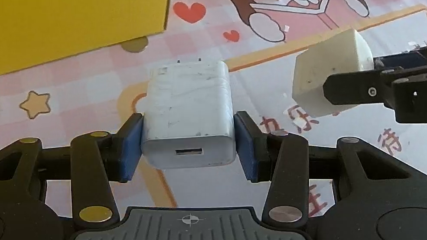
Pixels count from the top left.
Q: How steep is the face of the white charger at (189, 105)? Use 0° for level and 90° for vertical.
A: 16°
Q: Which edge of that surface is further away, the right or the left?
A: the left edge
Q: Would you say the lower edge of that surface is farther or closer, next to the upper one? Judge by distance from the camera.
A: closer
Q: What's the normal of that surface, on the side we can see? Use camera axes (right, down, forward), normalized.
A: x=-0.08, y=-0.53, z=-0.84
